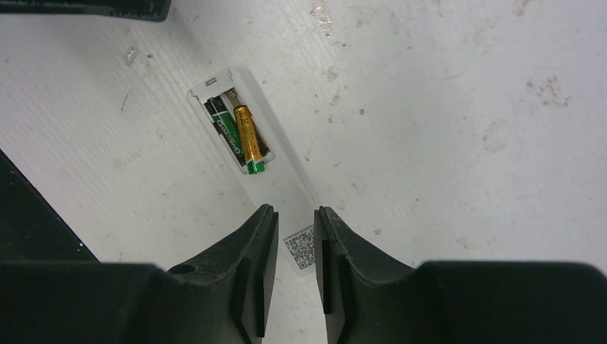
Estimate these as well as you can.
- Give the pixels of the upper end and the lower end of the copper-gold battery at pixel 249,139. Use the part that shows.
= 240,105 and 257,173
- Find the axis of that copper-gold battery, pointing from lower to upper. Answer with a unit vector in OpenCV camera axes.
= x=-0.21, y=-0.95, z=-0.24
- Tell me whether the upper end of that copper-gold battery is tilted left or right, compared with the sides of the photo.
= left
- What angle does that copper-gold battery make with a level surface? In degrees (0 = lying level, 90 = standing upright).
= 4 degrees
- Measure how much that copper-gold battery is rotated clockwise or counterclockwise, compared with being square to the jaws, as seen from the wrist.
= counterclockwise by 15 degrees
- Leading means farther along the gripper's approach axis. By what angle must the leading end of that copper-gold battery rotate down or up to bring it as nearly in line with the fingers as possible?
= turn it down by 54 degrees
